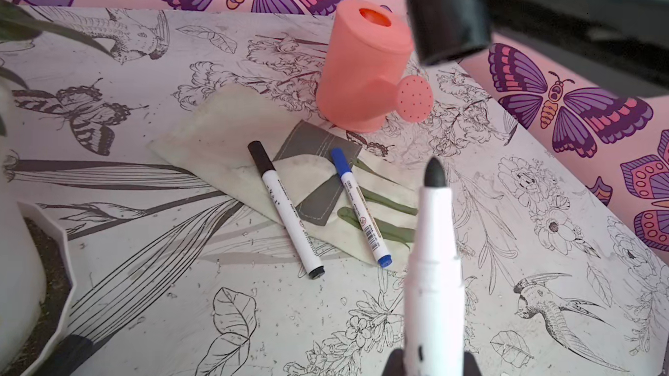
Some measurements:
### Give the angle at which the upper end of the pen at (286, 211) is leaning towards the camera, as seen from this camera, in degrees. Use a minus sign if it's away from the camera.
-25

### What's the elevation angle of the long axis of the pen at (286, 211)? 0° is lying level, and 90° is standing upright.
6 degrees

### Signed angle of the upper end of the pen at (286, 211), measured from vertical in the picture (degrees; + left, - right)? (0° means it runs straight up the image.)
25

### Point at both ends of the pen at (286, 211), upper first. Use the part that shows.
(253, 141) and (317, 277)

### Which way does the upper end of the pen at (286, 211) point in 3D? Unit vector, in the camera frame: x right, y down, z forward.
(-0.44, -0.81, 0.40)

